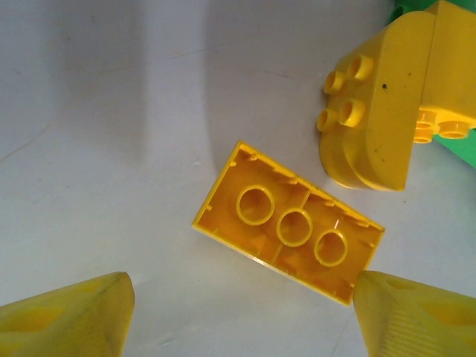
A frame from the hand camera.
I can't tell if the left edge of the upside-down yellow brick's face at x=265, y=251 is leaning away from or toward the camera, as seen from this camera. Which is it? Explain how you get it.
Normal (right, down, forward): [0.22, 0.01, -0.98]
Result: toward

